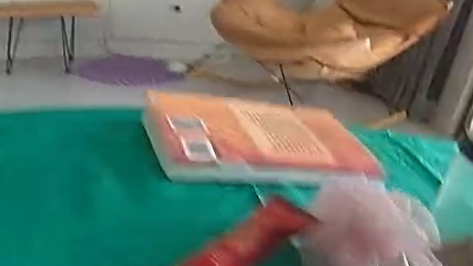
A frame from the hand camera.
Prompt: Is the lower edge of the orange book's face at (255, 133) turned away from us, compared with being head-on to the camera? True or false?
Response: false

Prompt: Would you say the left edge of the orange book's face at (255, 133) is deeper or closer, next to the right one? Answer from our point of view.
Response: closer

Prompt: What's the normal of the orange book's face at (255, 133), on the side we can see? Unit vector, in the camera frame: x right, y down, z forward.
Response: (0.23, -0.88, -0.41)

